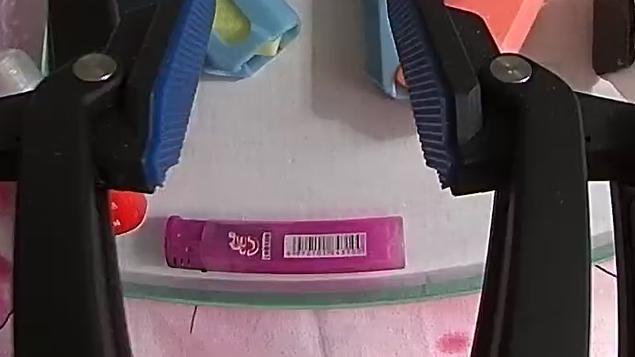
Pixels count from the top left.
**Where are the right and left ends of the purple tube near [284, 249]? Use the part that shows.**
[404, 244] and [164, 240]

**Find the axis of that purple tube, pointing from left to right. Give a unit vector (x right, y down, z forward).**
[0.99, -0.03, -0.14]

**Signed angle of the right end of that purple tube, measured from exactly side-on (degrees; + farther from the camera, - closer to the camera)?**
-12

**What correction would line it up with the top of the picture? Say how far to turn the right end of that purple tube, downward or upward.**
turn it 1 deg up

